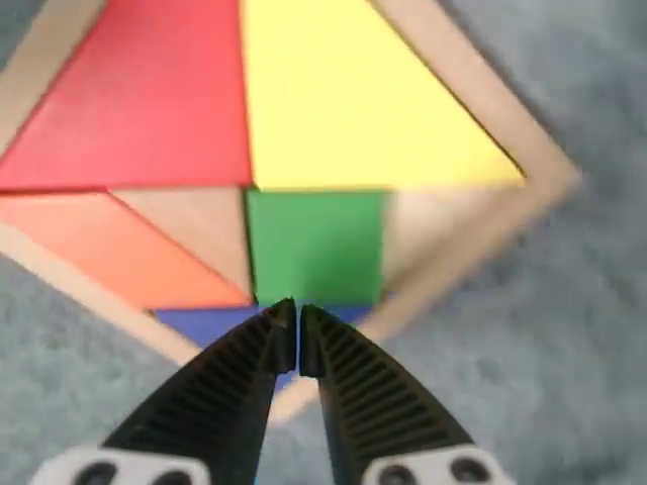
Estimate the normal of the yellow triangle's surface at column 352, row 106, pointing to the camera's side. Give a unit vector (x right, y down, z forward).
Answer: x=-0.01, y=0.41, z=-0.91
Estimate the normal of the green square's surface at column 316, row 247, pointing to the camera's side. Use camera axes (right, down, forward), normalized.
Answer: x=-0.01, y=0.40, z=-0.92
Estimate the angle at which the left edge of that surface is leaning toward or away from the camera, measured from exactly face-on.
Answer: Away by 1 degree
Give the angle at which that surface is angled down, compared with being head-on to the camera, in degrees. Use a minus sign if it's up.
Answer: 24
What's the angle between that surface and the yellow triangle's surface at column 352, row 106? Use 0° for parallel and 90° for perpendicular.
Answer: 0 degrees
